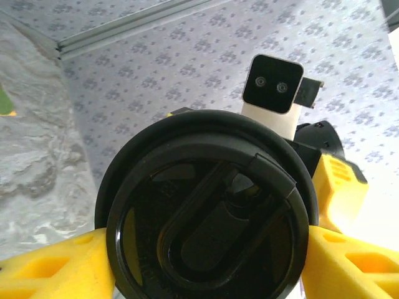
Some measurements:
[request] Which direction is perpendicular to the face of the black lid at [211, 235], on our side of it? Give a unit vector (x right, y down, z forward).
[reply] x=-0.06, y=0.11, z=-0.99
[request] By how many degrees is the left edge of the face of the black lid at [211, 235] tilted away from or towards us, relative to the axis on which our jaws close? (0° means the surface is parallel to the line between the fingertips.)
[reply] 2 deg away
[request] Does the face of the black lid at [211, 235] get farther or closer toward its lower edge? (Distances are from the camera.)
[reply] Farther
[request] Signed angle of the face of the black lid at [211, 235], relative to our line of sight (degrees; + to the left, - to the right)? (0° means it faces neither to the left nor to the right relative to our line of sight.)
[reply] 1
